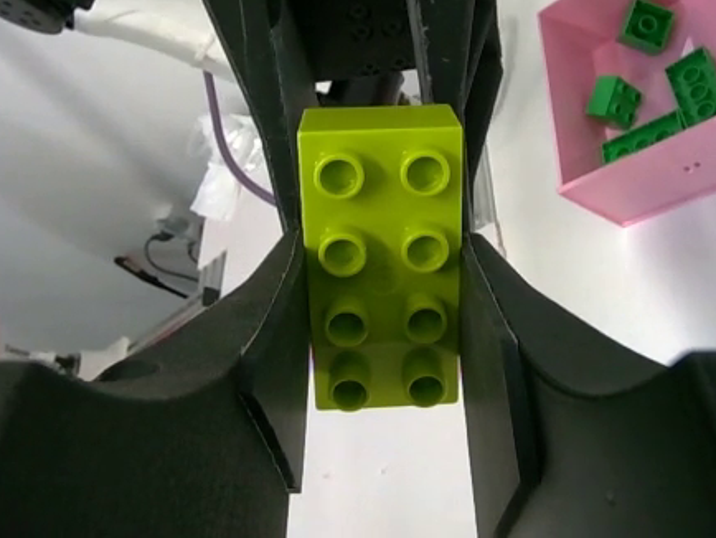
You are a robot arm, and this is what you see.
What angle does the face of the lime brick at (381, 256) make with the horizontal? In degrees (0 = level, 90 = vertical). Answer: 68°
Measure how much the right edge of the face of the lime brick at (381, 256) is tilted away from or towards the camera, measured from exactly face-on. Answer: Away from the camera by 2°
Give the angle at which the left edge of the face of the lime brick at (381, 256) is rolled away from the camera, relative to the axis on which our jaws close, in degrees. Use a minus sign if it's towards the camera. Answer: -3
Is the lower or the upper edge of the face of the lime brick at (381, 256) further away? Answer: The lower edge
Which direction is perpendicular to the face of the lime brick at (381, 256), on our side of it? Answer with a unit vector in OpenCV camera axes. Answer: x=0.00, y=0.43, z=-0.90
